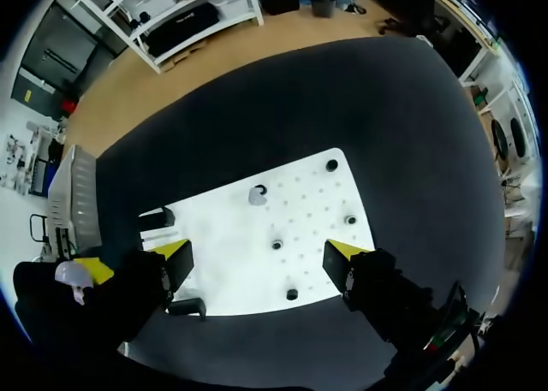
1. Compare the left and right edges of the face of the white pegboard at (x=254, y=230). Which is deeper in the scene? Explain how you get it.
Normal (right, down, forward): [-0.14, -0.11, -0.98]
Result: left
